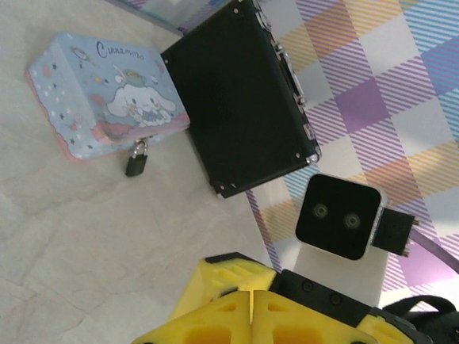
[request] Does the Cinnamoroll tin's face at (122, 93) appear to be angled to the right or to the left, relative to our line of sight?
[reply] right
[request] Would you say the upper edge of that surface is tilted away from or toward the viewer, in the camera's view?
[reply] away
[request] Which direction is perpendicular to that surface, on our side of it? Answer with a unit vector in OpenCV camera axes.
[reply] (0.80, -0.34, -0.49)
